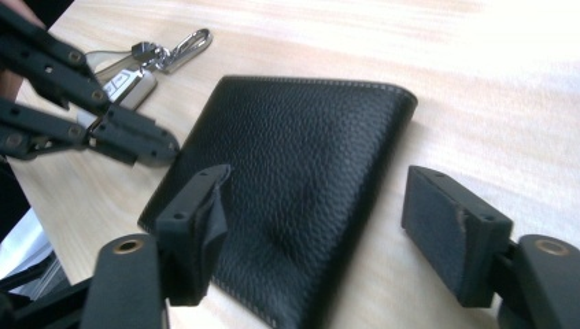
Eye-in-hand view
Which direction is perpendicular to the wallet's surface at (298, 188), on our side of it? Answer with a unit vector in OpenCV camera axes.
(-0.43, -0.38, -0.82)
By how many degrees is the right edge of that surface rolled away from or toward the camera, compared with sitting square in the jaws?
26 deg toward.
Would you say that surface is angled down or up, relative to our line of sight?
Up.
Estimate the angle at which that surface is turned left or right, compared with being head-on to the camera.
25 deg left.
